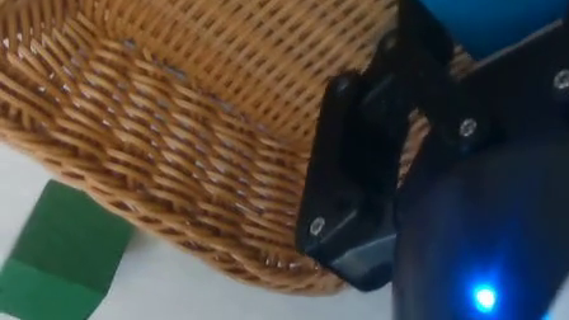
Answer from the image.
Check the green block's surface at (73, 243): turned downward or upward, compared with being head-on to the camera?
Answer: Up
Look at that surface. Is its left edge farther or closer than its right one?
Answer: Closer
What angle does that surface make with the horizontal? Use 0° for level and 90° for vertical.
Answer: 89 degrees
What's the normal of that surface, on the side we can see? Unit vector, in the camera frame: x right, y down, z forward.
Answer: [0.48, -0.52, -0.71]
